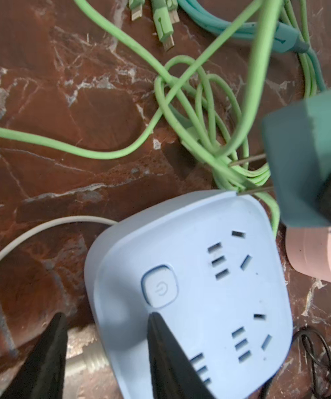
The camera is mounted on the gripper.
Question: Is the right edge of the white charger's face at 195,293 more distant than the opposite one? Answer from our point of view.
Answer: yes

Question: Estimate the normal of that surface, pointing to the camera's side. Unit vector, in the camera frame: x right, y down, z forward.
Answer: (0.56, -0.01, -0.83)

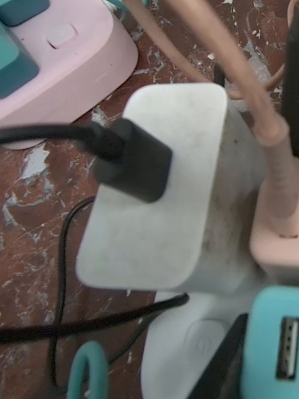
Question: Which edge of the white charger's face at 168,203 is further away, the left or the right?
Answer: left

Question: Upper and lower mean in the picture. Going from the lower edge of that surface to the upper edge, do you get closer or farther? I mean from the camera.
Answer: farther

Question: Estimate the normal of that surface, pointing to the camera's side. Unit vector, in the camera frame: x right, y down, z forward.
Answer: (-0.52, -0.29, -0.80)

